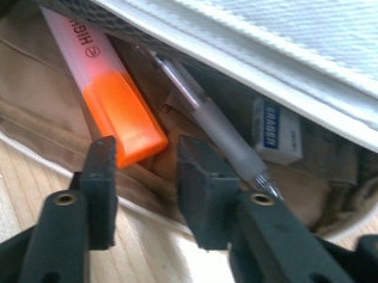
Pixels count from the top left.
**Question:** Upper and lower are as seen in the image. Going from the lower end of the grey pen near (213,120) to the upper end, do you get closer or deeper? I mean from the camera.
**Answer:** Deeper

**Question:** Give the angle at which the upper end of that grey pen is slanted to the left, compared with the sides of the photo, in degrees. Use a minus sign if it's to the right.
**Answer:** 37

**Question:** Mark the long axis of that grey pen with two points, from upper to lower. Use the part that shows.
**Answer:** (156,46) and (274,201)

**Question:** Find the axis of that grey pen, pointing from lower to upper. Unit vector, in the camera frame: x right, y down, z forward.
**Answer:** [-0.56, -0.81, 0.16]

